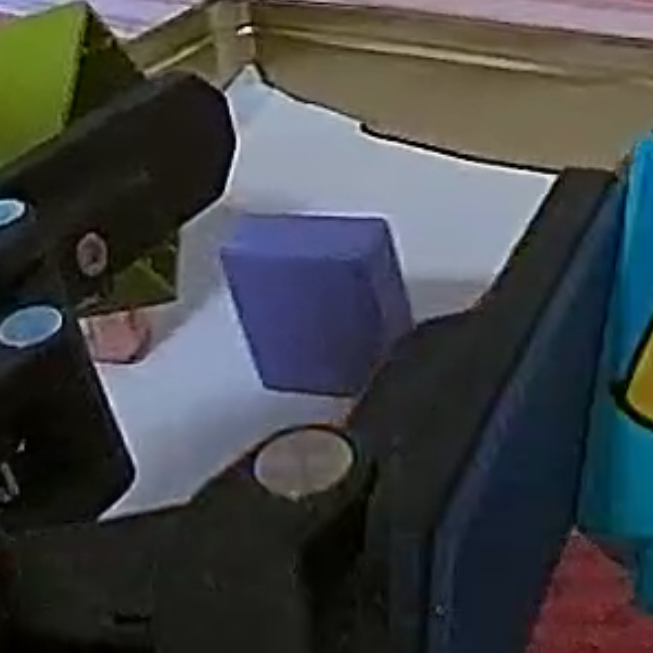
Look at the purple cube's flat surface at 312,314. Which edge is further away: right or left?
the left edge
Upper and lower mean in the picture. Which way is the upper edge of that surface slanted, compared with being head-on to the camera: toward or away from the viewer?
toward the viewer
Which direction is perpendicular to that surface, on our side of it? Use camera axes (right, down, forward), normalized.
(-0.35, 0.53, -0.77)
